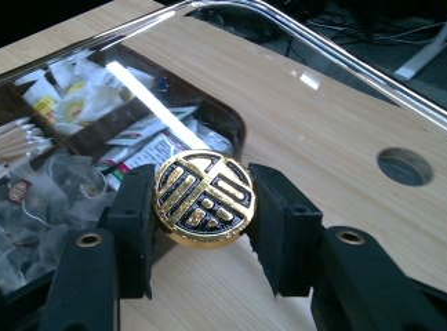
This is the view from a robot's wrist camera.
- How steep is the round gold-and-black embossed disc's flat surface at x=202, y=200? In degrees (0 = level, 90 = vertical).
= 4 deg
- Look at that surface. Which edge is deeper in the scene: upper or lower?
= Upper
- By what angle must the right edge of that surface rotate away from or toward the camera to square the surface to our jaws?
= Turn it 6 deg away from the camera
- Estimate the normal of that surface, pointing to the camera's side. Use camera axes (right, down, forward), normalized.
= (0.03, -0.57, -0.82)
